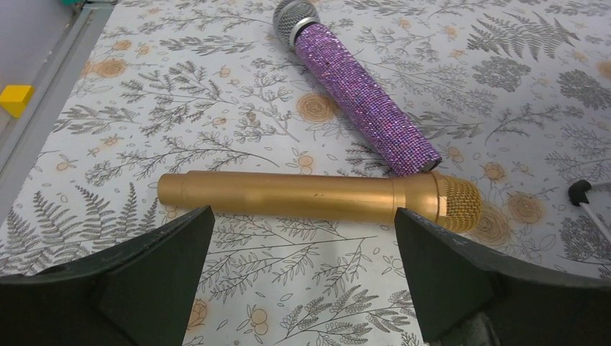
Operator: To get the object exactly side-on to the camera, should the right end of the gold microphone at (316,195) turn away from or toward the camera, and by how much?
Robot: turn it 3° away from the camera
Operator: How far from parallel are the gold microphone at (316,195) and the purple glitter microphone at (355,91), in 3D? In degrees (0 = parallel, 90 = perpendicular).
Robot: 56°
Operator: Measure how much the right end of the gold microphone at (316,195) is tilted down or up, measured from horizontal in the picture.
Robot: 3° down
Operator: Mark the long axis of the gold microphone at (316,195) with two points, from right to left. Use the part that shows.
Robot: (481,202) and (157,188)
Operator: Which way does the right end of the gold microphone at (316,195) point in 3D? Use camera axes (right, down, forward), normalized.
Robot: [1.00, 0.04, -0.08]
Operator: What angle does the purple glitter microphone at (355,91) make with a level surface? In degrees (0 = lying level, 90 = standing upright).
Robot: 3°
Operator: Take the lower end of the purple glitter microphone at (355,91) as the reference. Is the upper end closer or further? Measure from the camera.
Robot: further
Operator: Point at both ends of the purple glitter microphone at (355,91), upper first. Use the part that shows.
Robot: (280,2) and (424,174)
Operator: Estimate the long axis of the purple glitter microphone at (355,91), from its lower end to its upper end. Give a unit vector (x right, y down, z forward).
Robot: [-0.50, -0.77, 0.40]
